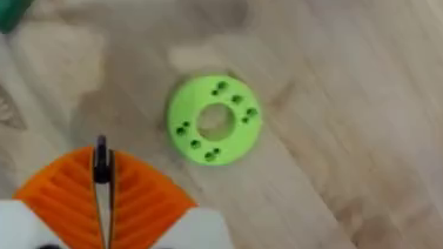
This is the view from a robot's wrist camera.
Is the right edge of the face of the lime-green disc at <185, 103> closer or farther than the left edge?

farther

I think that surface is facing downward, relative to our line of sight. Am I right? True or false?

true

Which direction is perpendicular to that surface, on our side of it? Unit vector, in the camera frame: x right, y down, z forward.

[0.27, 0.21, -0.94]

